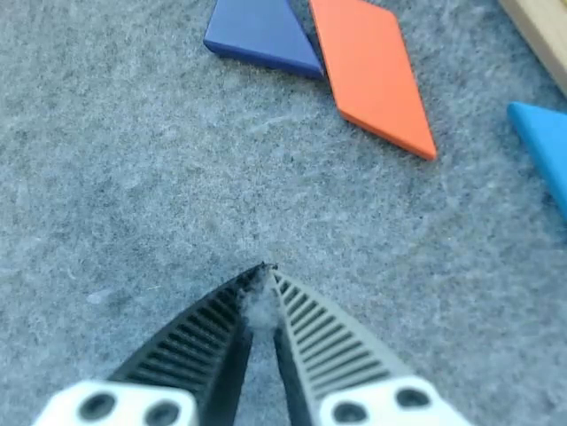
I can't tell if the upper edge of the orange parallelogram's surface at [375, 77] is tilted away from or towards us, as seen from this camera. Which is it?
away

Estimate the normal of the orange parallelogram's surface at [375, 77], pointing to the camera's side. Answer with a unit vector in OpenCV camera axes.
[-0.25, -0.07, -0.96]

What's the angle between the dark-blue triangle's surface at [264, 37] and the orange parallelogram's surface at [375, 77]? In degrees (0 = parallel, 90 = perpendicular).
2°

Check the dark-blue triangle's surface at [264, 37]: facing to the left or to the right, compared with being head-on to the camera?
left

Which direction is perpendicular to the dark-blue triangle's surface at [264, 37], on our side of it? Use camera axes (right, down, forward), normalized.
[-0.27, -0.05, -0.96]

